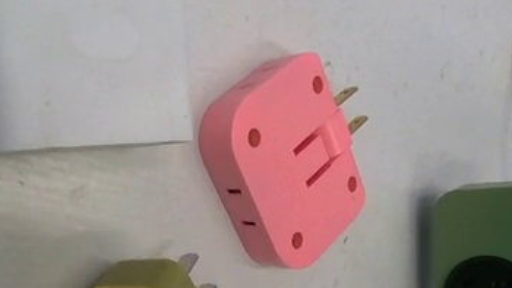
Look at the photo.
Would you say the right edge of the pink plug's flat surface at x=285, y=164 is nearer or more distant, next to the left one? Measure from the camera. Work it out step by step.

Normal (right, down, forward): x=0.70, y=-0.05, z=-0.71
Result: More distant

